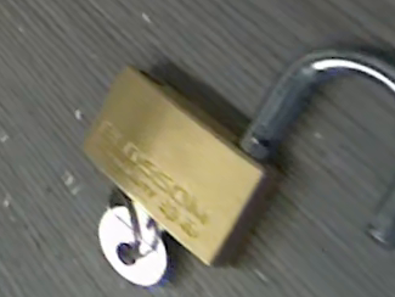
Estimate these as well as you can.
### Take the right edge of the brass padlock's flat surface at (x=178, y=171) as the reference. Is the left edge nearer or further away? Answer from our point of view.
further away

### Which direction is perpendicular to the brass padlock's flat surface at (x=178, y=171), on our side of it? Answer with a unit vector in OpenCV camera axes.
x=-0.50, y=-0.05, z=-0.86

